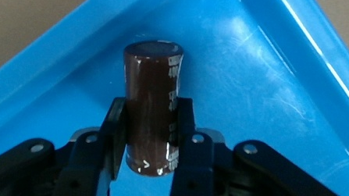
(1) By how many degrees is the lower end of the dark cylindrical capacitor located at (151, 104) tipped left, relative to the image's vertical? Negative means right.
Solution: 1
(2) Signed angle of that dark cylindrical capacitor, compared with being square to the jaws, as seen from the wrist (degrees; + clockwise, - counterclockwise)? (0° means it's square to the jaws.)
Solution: 3
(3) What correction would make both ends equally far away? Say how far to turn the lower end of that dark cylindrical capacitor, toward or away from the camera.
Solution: Turn it 27 degrees toward the camera
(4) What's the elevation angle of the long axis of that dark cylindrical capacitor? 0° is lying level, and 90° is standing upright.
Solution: 0 degrees
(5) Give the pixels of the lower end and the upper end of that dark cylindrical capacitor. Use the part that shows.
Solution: (150, 176) and (153, 41)
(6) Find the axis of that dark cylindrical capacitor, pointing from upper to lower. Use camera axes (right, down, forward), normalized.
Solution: x=-0.04, y=0.91, z=0.42
